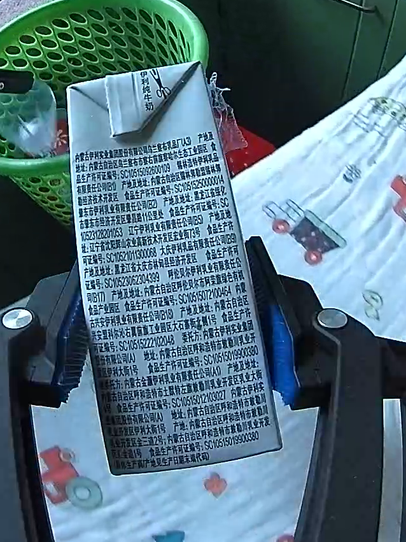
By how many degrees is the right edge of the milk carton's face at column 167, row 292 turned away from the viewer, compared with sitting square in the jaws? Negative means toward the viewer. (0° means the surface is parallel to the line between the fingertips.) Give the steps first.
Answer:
Normal (right, down, forward): x=0.03, y=-0.12, z=-0.99
Line between the fingertips: x=1.00, y=-0.01, z=0.08
Result: -3
